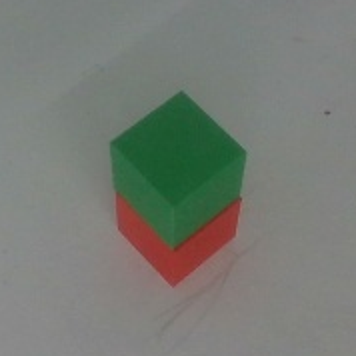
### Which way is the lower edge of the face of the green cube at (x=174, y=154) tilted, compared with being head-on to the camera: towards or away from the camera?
Towards.

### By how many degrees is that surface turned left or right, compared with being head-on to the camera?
0°.

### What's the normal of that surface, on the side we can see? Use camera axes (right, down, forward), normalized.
[0.01, -0.39, -0.92]

